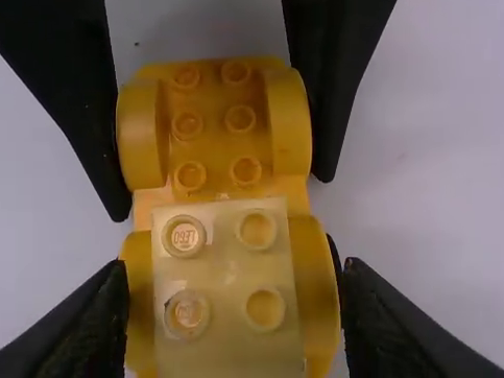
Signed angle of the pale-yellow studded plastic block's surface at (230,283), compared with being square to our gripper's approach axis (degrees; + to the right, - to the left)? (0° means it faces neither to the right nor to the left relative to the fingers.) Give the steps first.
Normal (right, down, forward): x=-0.01, y=-0.12, z=-0.99
Fingers: x=-0.03, y=-0.56, z=0.83
Result: -3
